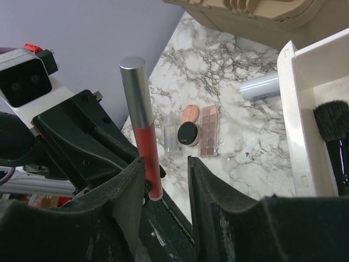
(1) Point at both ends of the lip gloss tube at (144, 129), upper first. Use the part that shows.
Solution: (131, 56) and (158, 200)
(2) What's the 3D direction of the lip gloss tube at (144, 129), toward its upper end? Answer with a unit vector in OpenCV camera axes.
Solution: (-0.04, -0.72, -0.69)
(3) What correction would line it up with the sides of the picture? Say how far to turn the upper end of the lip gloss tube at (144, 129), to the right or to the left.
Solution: Turn it 11° to the right.
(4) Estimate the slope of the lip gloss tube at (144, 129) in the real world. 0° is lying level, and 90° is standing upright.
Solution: 44°.
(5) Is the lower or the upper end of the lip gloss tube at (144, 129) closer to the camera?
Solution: The upper end.
